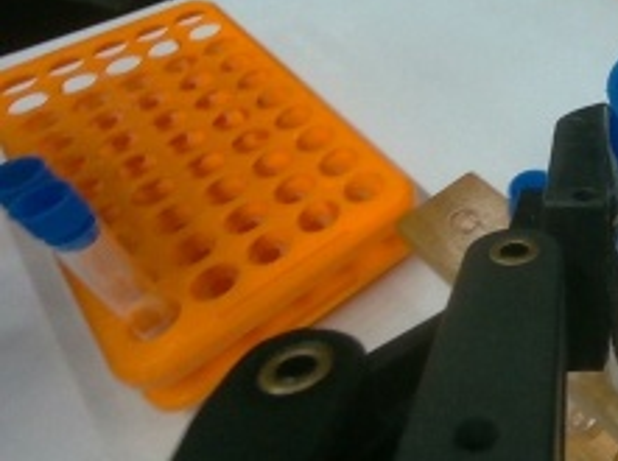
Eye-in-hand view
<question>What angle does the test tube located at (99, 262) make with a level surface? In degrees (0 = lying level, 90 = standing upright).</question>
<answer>82 deg.</answer>
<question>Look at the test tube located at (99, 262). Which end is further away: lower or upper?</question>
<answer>The lower end.</answer>
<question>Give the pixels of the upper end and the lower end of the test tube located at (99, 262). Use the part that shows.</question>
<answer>(31, 190) and (162, 330)</answer>
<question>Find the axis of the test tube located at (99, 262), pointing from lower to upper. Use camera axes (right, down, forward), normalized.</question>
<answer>x=-0.22, y=-0.56, z=-0.80</answer>
